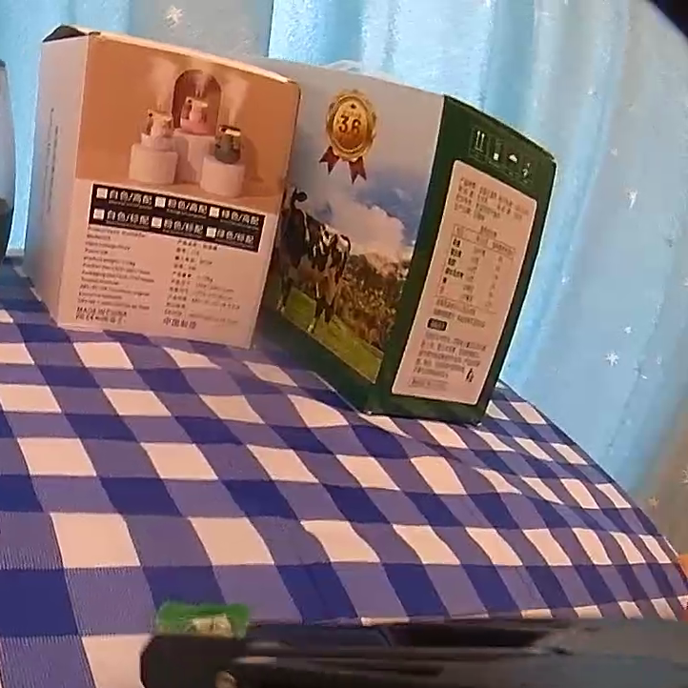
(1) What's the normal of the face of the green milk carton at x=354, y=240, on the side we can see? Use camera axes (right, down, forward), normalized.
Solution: [-0.72, -0.04, -0.70]
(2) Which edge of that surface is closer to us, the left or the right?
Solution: the right edge
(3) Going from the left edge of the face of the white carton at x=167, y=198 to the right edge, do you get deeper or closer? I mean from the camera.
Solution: deeper
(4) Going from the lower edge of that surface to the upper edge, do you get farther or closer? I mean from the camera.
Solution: closer
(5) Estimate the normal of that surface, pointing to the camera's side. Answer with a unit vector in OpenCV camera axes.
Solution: [0.49, 0.37, -0.79]
